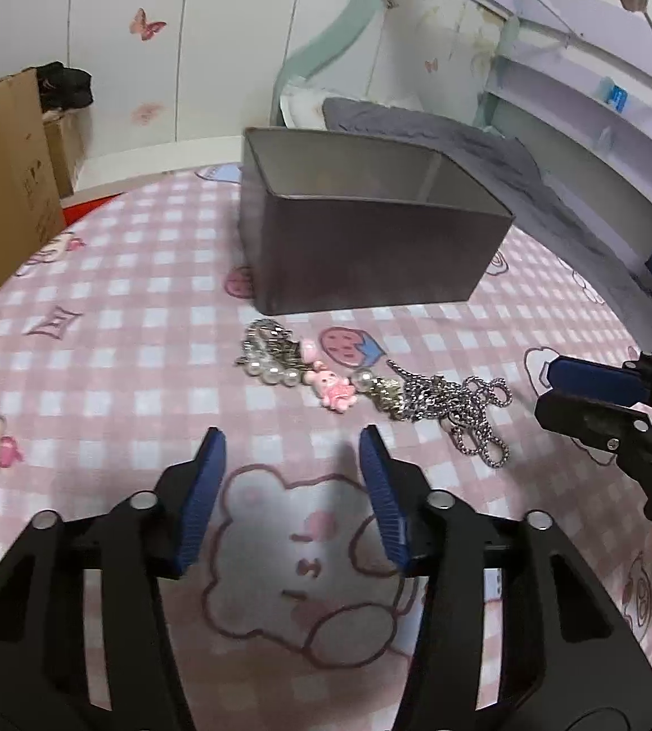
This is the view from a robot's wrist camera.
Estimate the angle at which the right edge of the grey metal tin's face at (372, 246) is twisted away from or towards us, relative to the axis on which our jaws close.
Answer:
away by 13°
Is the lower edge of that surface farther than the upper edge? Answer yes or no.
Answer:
yes
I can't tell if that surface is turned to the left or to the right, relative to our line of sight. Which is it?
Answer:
right
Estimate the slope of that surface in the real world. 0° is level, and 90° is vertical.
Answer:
90°
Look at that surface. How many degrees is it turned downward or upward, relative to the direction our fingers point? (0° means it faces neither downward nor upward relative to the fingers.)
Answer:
down by 39°
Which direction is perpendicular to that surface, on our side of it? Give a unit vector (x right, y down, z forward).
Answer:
[0.28, 0.82, -0.50]
